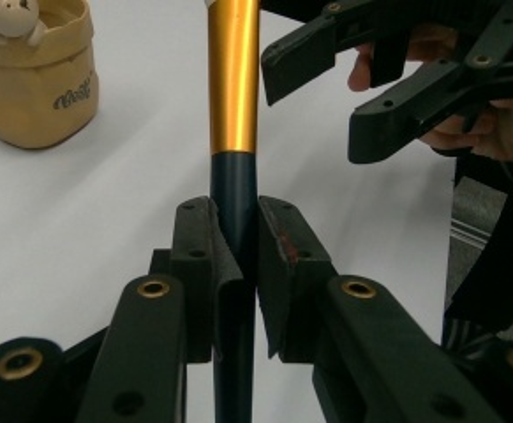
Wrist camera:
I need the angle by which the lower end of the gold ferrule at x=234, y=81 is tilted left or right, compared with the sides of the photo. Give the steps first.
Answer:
Ends: lower x=234, y=154; upper x=234, y=0
Result: 0°
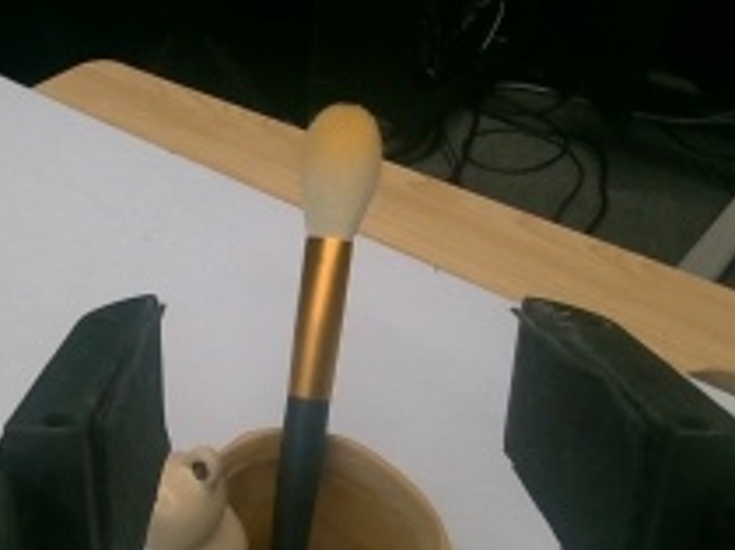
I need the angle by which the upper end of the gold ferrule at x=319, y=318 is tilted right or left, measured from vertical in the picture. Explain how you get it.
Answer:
Ends: upper x=328, y=237; lower x=310, y=399
Result: Right by 7°
